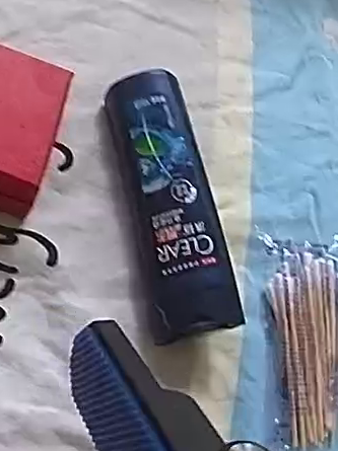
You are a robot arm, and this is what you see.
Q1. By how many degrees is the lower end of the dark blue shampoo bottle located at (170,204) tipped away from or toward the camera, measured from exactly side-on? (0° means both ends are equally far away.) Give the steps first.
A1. Ends: lower (198,337); upper (134,74)
Axis, upper to lower (right, down, forward): [0.24, 0.94, -0.26]
Result: toward the camera by 18°

